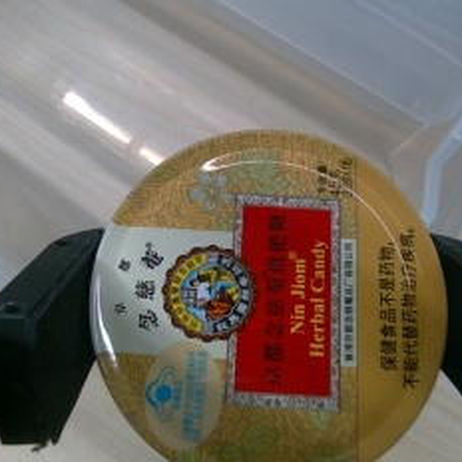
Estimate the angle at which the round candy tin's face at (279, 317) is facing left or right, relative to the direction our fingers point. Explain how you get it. Normal (right, down, forward): (0.02, -0.14, -0.99)
Fingers: (-0.04, -0.33, 0.94)
Result: 1° left
